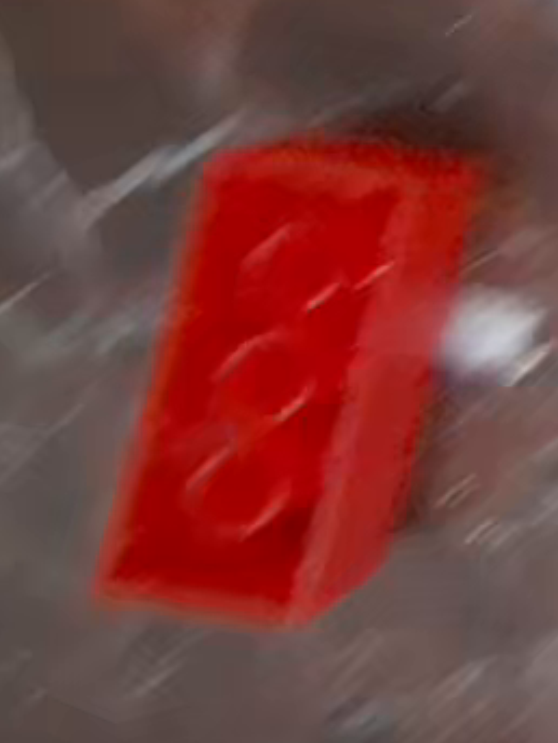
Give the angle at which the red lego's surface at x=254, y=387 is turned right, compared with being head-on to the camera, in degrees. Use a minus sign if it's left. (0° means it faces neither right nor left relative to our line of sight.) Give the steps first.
Normal (right, down, forward): x=-0.54, y=0.21, z=-0.82
Result: -34
